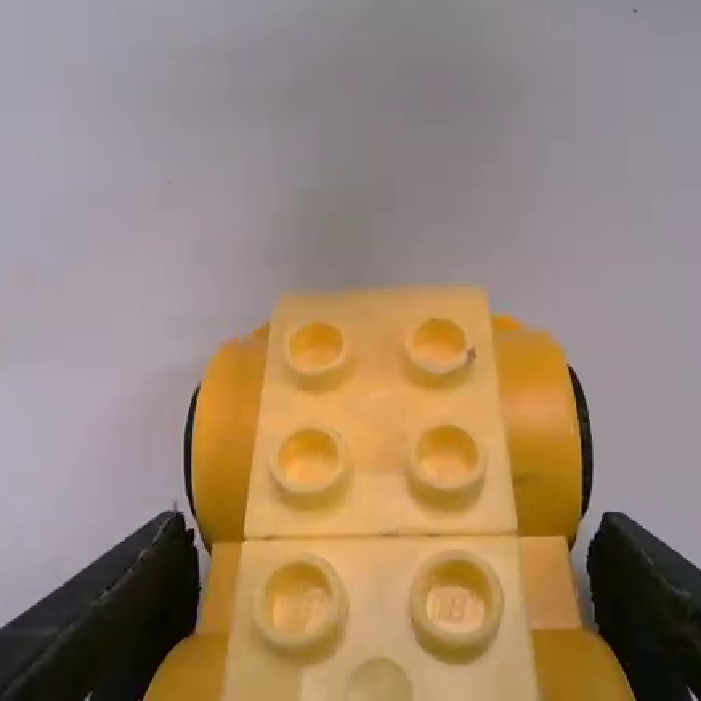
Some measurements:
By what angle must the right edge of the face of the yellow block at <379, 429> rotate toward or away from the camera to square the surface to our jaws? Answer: turn it 2 deg away from the camera
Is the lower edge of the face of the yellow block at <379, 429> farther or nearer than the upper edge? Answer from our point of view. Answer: nearer
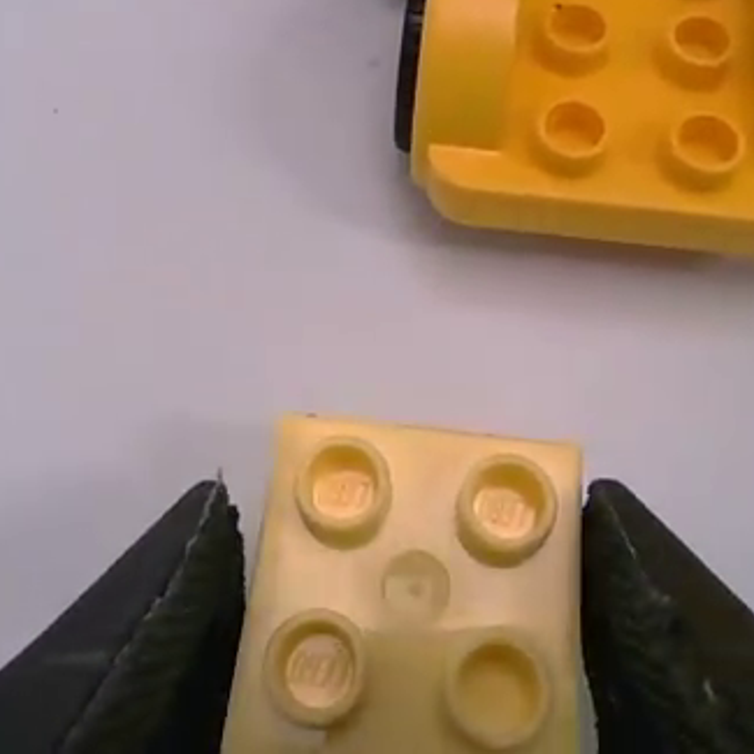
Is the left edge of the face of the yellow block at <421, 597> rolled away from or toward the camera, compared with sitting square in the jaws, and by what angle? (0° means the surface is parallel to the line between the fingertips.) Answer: 1 deg toward the camera
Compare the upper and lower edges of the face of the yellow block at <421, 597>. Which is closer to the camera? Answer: the lower edge
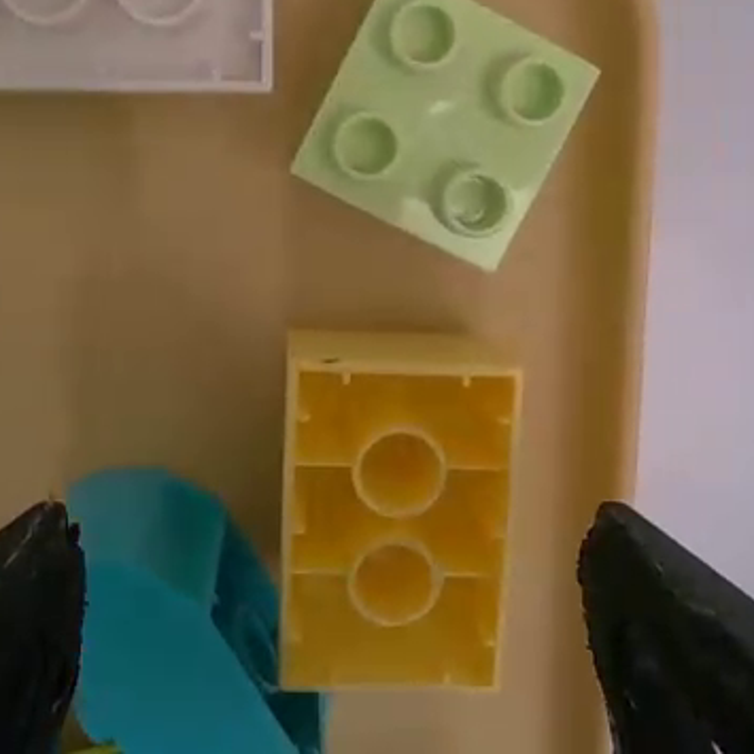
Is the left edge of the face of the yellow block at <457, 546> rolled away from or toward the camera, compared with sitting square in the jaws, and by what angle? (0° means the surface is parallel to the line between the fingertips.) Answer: 3 deg toward the camera
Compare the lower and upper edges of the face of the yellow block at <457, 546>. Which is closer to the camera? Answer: the upper edge
